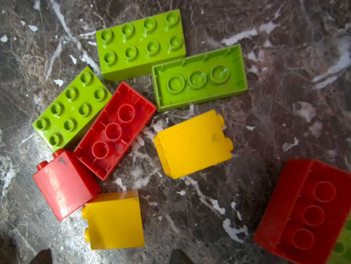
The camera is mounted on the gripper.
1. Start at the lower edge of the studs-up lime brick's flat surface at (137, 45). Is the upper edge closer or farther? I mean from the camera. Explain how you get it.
Normal (right, down, forward): [0.23, -0.11, -0.97]
Result: farther
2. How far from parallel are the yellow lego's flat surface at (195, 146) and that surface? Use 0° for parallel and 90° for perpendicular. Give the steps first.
Normal (right, down, forward): [0.23, -0.12, -0.97]
Other normal: [0.23, -0.11, -0.97]
Result: 0°
